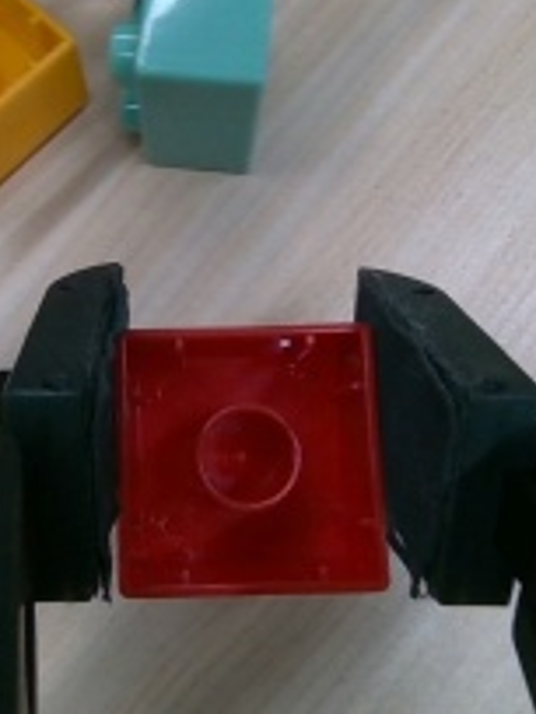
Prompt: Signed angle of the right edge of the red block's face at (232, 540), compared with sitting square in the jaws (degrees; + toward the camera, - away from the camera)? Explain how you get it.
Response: Normal (right, down, forward): (0.11, -0.20, -0.97)
Line between the fingertips: (0.99, 0.00, 0.12)
Result: 0

